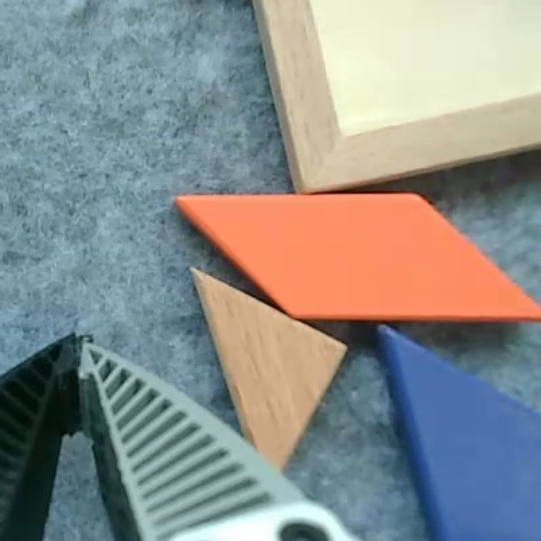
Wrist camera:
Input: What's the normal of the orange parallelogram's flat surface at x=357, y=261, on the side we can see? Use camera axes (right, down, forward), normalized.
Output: (0.14, -0.08, -0.99)
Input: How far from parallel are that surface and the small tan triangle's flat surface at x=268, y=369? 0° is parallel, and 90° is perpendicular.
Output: 1 deg.
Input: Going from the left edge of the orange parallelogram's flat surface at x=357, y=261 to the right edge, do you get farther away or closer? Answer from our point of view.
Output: Farther away.
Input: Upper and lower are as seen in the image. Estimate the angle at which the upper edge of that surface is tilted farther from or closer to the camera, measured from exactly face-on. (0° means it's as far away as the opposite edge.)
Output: 5 deg farther.
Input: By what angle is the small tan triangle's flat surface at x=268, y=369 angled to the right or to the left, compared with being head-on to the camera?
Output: 8 deg right.
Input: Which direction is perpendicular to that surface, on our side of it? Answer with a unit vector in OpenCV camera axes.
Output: (0.14, -0.07, -0.99)
